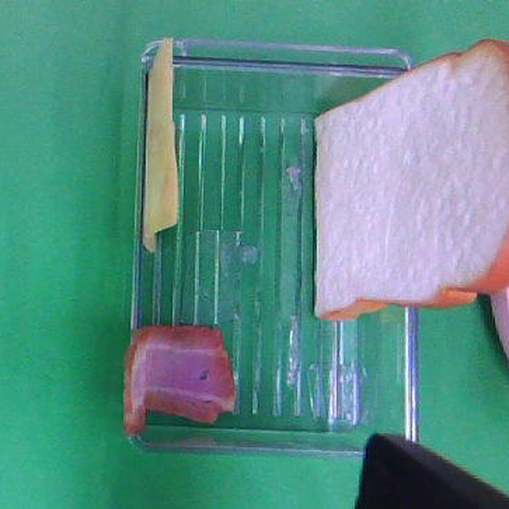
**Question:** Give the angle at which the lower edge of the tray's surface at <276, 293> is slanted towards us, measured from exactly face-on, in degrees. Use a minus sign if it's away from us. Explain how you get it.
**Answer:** Normal (right, down, forward): x=0.28, y=-0.16, z=-0.95
Result: 6

